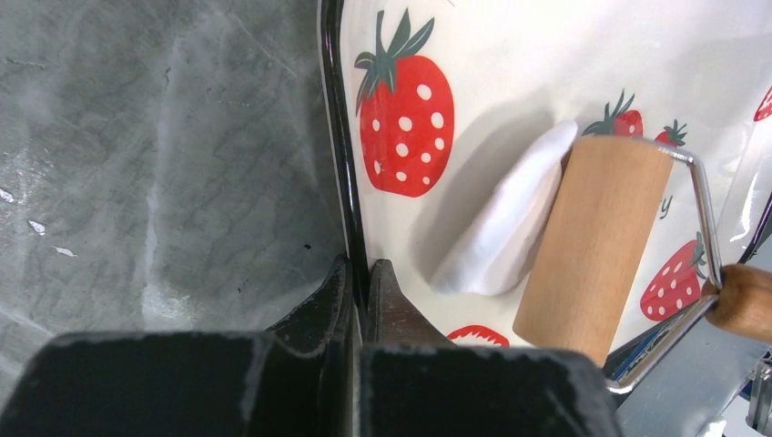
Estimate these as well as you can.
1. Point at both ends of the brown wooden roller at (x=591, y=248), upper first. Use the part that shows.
(x=626, y=138) and (x=556, y=353)
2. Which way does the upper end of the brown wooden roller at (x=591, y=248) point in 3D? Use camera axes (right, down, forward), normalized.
x=0.28, y=-0.96, z=-0.05
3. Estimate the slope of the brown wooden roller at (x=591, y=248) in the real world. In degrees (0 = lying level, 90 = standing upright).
11 degrees.
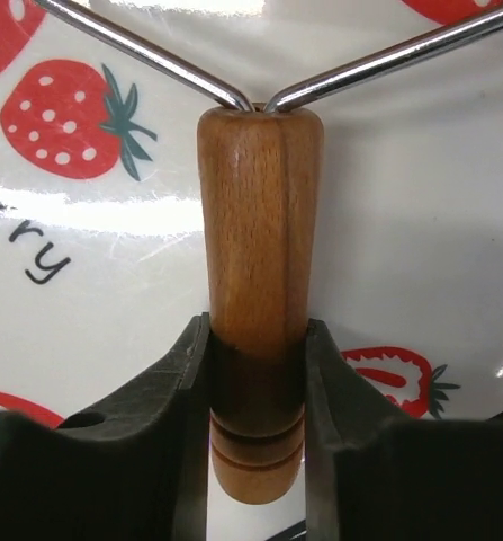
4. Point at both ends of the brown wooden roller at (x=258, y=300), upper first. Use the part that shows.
(x=257, y=108) and (x=259, y=503)
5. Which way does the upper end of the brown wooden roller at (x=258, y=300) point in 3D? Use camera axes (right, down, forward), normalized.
x=-0.01, y=-0.92, z=-0.40
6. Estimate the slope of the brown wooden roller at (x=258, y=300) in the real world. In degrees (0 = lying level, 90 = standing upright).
1 degree.
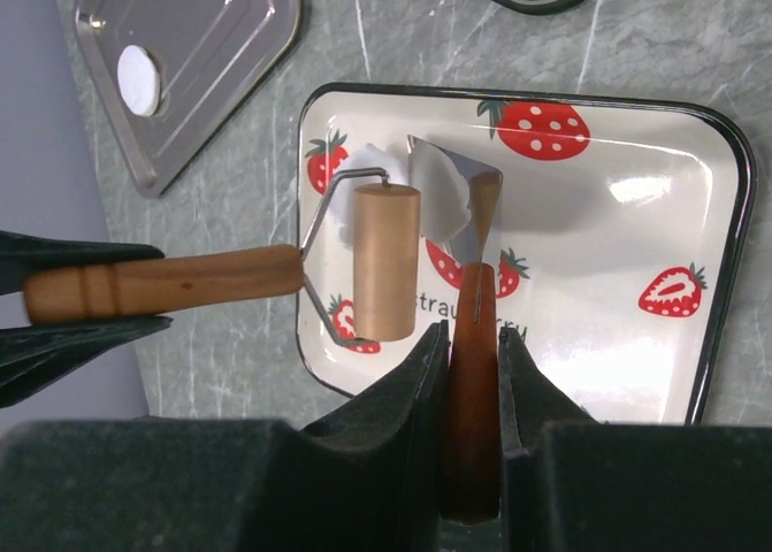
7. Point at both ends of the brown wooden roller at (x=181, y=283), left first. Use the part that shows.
(x=25, y=301) and (x=302, y=268)
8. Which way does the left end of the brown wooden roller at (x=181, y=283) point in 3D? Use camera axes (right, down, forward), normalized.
x=-0.91, y=0.13, z=-0.40
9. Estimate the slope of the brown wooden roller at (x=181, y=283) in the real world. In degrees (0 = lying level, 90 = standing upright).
67 degrees.
